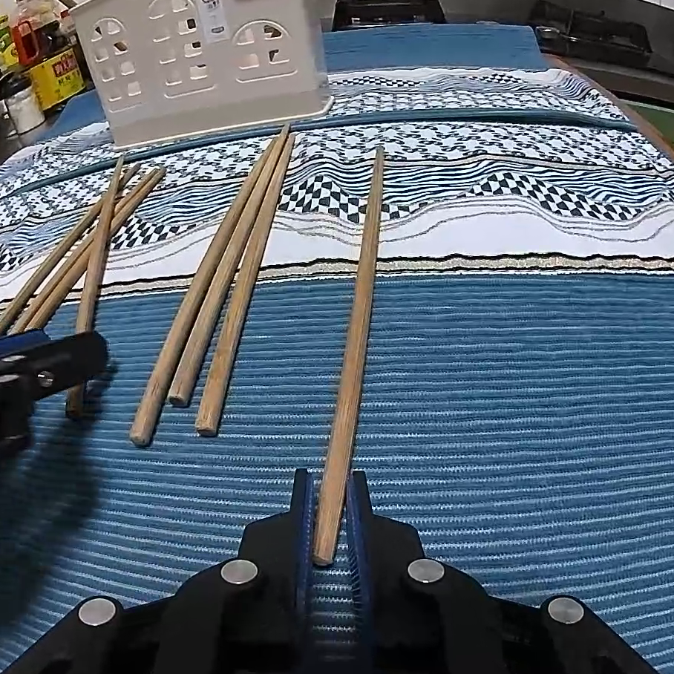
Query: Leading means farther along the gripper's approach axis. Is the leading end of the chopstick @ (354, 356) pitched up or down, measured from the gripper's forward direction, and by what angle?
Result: 38° up
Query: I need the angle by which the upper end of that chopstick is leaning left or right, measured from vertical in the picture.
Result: 8° right
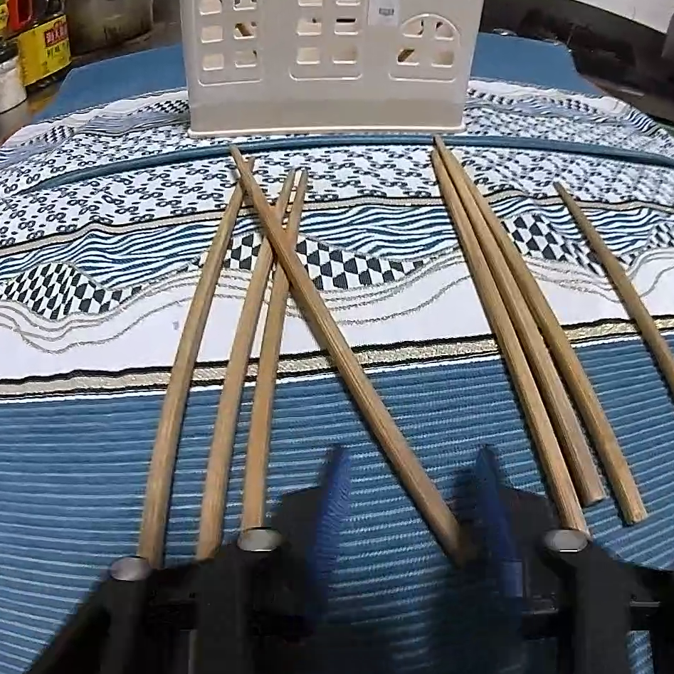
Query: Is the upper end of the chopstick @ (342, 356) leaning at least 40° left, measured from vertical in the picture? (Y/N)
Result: N
